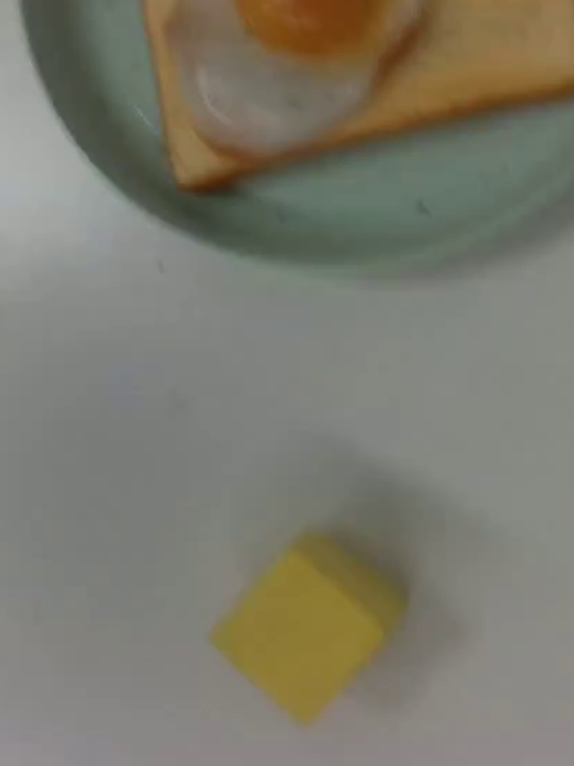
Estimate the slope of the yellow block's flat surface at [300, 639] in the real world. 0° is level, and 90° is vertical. 2°.
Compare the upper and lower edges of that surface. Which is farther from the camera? Lower.
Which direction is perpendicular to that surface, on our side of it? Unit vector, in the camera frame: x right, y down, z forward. (-0.23, 0.09, -0.97)
